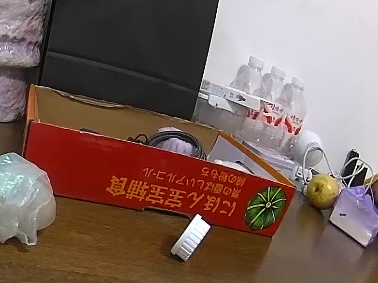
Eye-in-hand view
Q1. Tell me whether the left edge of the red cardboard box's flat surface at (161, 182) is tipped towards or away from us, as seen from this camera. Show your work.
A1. Normal (right, down, forward): (0.36, 0.35, -0.87)
Result: Towards

